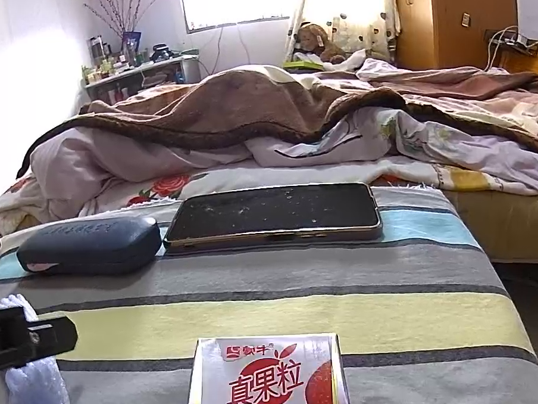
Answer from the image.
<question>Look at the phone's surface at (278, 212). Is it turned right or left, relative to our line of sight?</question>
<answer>left</answer>
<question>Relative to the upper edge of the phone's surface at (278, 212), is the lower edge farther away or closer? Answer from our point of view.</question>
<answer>closer</answer>
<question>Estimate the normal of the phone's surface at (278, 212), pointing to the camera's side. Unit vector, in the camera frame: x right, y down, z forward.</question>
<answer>(-0.13, -0.87, -0.48)</answer>
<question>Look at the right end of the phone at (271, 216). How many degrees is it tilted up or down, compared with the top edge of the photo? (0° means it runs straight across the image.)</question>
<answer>up by 5°</answer>
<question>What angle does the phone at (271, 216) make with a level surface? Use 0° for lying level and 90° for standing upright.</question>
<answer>0°</answer>
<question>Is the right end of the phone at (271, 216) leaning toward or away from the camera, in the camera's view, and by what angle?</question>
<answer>toward the camera by 6°</answer>
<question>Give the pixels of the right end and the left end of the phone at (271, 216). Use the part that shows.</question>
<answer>(381, 211) and (162, 230)</answer>
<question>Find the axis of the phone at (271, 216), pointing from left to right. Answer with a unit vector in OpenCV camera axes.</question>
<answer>(0.99, -0.10, -0.10)</answer>
